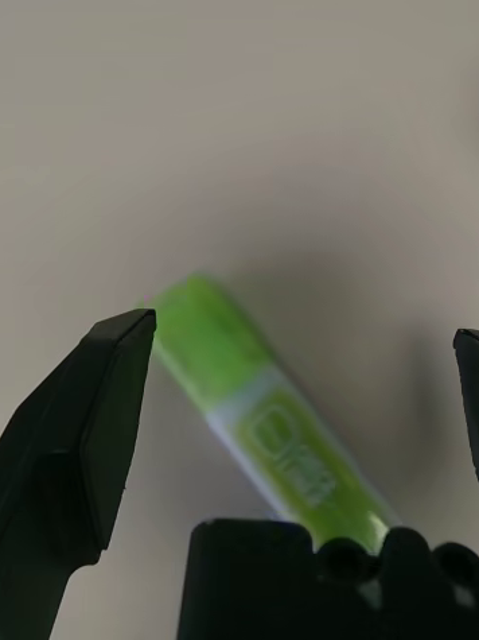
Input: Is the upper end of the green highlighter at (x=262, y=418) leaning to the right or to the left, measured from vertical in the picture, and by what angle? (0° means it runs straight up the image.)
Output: Left by 37°
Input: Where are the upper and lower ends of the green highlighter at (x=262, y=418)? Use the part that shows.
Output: (x=164, y=287) and (x=369, y=558)
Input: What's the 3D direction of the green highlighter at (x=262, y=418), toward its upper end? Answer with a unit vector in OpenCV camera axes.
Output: (-0.59, -0.76, 0.27)
